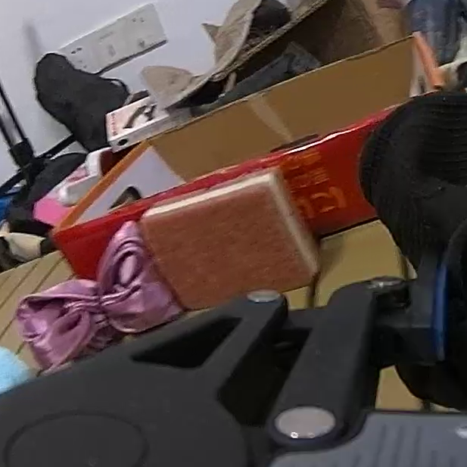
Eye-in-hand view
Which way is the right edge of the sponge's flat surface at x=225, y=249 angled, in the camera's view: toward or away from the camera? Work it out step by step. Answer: Normal (right, down, forward): x=-0.34, y=0.47, z=-0.81
Result: Toward.
